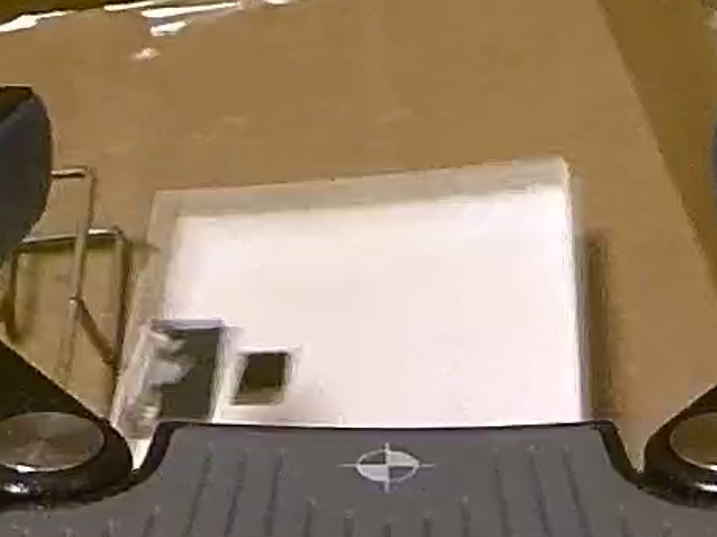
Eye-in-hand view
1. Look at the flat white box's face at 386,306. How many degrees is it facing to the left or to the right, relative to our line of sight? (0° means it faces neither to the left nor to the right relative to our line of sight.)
Left by 10°
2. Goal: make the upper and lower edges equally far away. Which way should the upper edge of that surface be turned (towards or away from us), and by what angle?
Turn it towards us by 43°
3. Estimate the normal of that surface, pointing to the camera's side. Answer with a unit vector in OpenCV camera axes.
[-0.14, -0.70, -0.70]
